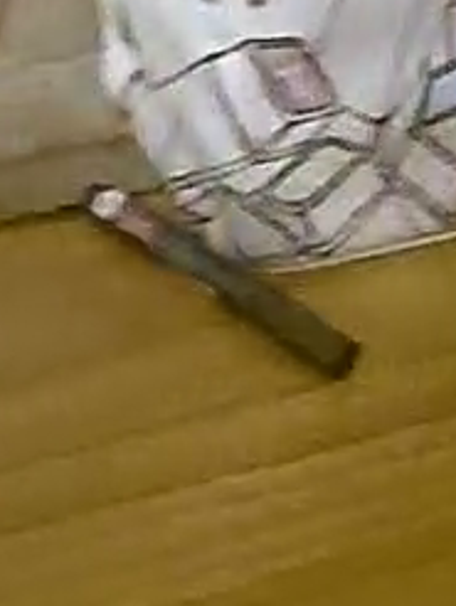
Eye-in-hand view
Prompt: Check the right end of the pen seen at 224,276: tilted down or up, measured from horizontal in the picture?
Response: down

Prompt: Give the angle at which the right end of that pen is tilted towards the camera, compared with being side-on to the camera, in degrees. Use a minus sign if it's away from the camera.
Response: 34

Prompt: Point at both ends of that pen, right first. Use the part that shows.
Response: 353,369 and 92,187

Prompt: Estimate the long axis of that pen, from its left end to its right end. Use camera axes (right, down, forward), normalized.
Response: [0.69, 0.48, -0.54]

